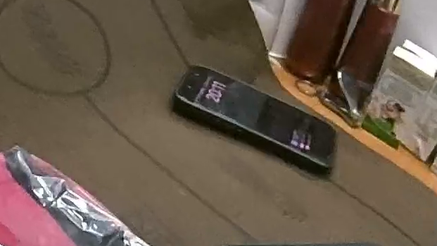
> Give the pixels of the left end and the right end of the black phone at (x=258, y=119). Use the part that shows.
(x=176, y=83) and (x=337, y=157)
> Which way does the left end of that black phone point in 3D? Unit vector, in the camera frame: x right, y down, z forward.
[-0.92, -0.39, 0.03]
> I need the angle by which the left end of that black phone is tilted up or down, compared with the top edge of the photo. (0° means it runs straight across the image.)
up by 25 deg
